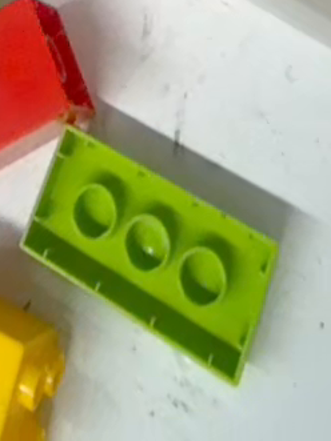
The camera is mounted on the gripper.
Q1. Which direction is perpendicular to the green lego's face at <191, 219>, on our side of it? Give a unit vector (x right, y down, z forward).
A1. (-0.22, 0.08, -0.97)

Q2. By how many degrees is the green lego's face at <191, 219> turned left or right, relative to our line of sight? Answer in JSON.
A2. {"direction": "left", "degrees": 11}

